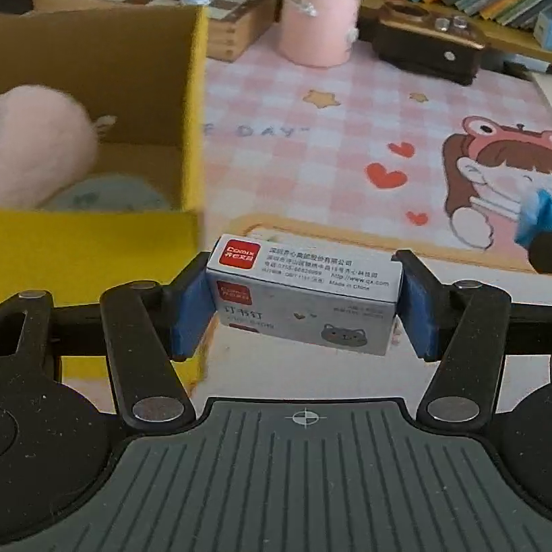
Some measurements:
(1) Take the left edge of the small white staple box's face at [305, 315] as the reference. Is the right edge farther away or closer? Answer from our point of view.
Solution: Closer.
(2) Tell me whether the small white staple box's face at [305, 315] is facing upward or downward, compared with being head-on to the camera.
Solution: Down.
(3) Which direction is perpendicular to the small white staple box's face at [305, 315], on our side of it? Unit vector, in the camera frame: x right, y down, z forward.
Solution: (-0.27, 0.70, -0.66)
